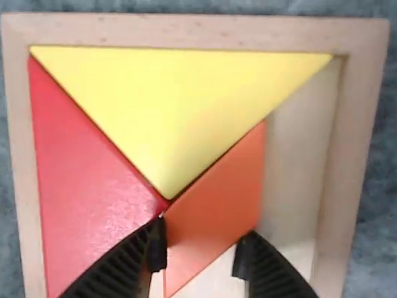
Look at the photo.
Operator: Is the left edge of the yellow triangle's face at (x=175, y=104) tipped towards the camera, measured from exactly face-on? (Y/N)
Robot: N
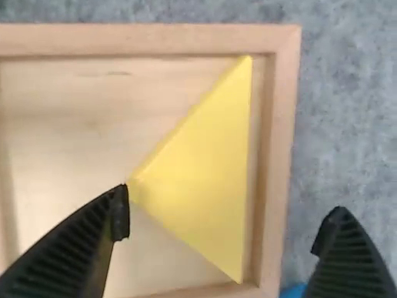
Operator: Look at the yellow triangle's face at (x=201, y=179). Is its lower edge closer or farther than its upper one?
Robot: farther
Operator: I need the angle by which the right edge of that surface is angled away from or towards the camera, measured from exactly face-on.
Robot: 18 deg away from the camera
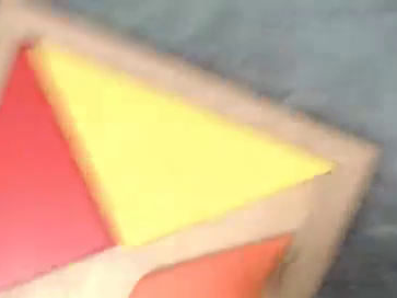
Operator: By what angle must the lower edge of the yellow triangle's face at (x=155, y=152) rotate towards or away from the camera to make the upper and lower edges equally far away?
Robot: turn it 3 deg away from the camera
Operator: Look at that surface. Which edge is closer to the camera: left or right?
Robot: the right edge
